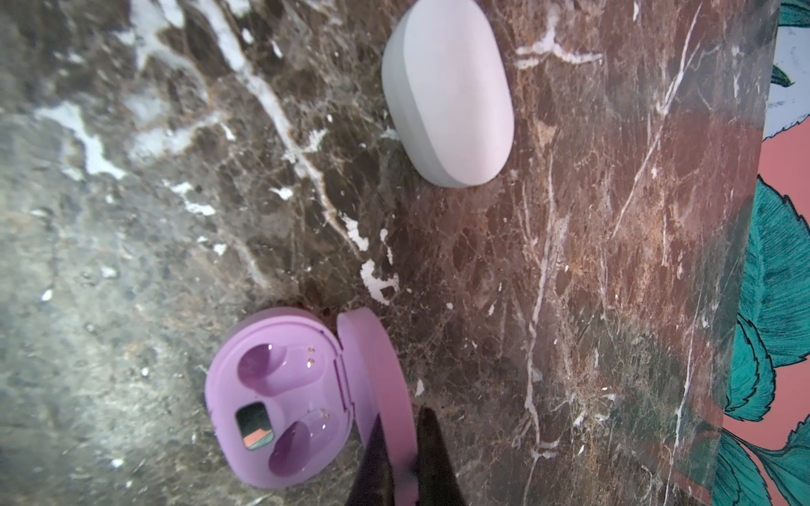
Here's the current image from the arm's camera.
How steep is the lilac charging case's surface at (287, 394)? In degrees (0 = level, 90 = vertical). 2 degrees
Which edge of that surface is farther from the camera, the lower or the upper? lower
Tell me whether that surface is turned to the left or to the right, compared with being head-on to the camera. right
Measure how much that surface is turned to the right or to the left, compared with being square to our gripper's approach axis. right by 29 degrees
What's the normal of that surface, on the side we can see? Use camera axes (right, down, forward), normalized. [0.49, 0.14, -0.86]
